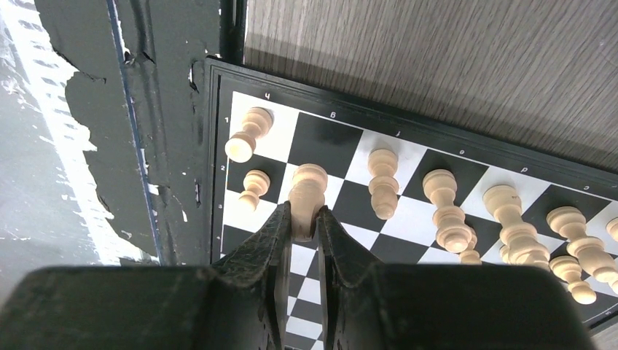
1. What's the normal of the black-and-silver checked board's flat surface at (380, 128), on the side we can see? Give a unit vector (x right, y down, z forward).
[-0.15, 0.61, -0.78]
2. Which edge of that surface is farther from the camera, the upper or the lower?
The lower edge.
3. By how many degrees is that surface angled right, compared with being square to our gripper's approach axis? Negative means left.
-9
